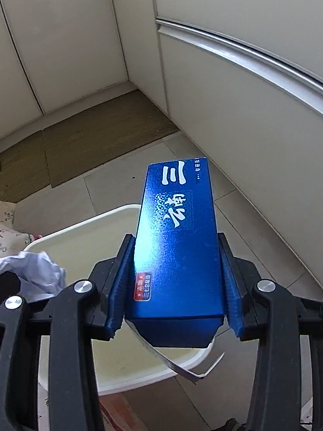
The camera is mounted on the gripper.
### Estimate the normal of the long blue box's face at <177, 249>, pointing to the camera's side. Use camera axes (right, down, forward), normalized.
(-0.17, -0.68, -0.72)

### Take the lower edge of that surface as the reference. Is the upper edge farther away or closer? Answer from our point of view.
Farther away.

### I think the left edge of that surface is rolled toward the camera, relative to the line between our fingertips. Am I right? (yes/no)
No.

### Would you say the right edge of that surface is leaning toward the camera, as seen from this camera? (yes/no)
Yes.

